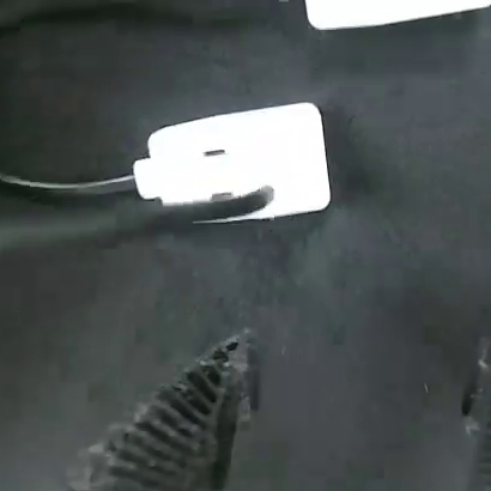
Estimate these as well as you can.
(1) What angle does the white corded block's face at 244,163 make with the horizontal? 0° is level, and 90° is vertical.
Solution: 8°.
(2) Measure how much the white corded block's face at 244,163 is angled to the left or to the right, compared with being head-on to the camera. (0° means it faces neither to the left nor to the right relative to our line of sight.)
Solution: 4° left.
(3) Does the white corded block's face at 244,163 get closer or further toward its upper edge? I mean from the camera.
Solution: Closer.
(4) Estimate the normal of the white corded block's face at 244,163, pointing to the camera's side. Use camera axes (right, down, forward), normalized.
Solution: (-0.07, 0.41, -0.91)
